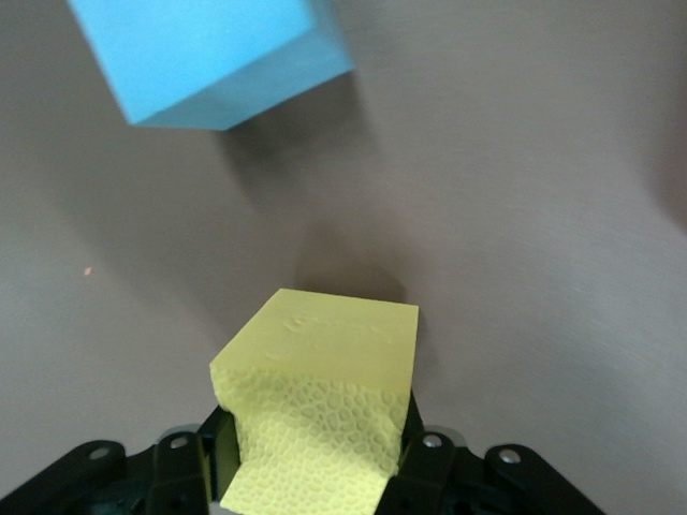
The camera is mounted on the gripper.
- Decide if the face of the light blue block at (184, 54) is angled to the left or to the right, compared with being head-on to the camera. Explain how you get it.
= Normal (right, down, forward): [-0.18, 0.28, -0.94]
Result: Left
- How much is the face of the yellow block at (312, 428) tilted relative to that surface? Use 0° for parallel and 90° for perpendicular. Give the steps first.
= Normal (right, down, forward): [-0.19, 0.24, -0.95]
Other normal: [-0.18, 0.28, -0.94]
Result: 3°
